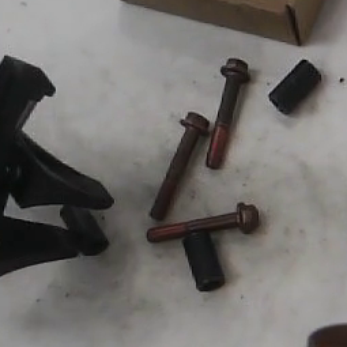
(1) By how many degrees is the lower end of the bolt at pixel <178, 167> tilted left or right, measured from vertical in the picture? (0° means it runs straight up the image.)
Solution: Left by 23°
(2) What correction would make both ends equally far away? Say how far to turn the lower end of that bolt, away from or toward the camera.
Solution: Turn it away from the camera by 9°
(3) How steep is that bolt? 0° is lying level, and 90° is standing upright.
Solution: 5°
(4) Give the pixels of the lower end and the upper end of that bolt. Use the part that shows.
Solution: <156, 219> and <200, 115>
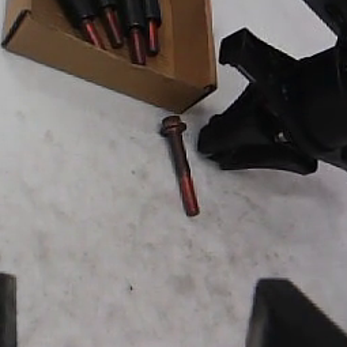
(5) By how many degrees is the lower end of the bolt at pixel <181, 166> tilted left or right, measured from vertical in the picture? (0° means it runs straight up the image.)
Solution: Right by 14°
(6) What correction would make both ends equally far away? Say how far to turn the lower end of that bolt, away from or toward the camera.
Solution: Turn it away from the camera by 19°
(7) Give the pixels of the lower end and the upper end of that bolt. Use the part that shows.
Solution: <193, 216> and <169, 116>
